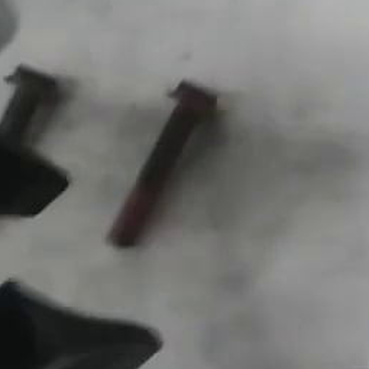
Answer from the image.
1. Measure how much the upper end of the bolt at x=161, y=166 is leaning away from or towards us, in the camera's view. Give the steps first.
Ends: upper x=201, y=87; lower x=119, y=247
Axis, lower to upper (right, down, forward): [0.44, -0.90, -0.03]
Result: towards by 1°
